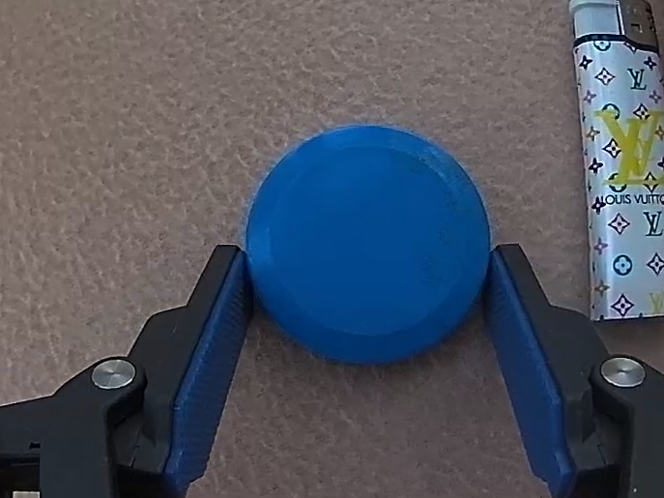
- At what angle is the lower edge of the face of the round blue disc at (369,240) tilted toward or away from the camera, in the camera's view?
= toward the camera by 4°
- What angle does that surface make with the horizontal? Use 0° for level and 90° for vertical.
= 7°
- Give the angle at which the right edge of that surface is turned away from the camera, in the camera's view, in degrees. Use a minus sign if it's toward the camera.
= 0
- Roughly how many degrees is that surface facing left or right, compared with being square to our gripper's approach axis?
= left by 1°
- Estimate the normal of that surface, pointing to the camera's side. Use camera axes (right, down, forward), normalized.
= (-0.06, -0.05, -1.00)
